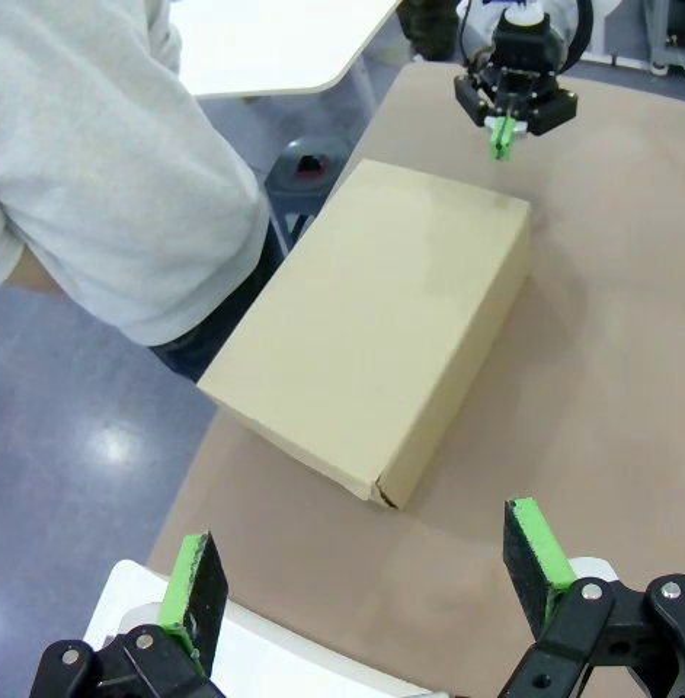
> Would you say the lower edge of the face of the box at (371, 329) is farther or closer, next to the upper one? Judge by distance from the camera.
closer
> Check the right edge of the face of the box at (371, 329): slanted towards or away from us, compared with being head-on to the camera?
towards
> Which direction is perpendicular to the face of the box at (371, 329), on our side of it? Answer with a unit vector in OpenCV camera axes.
x=-0.25, y=-0.46, z=-0.85
